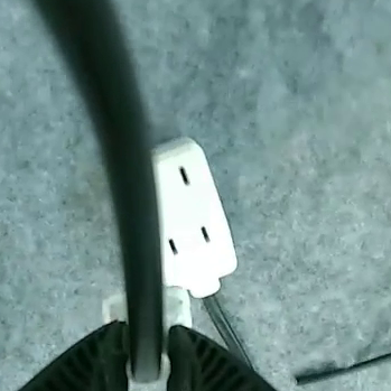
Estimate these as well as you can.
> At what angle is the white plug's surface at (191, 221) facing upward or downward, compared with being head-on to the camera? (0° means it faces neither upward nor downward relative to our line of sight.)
16 deg down
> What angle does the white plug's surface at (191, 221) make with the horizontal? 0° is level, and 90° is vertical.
3 deg
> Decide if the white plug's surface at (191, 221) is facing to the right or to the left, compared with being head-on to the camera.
right
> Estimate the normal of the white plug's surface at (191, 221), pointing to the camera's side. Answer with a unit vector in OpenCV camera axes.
[0.25, 0.22, -0.94]
